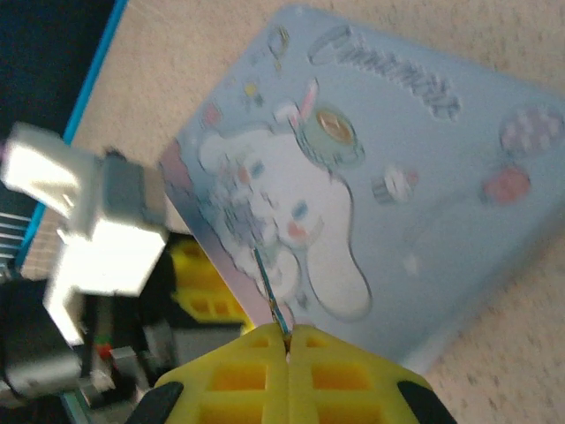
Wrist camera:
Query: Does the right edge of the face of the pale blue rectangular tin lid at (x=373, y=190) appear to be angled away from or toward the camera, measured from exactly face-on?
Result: toward
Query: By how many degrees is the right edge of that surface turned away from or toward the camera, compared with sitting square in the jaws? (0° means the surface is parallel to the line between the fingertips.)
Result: toward by 34°
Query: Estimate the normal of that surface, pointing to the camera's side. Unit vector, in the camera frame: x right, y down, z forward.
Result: [-0.57, -0.24, -0.78]
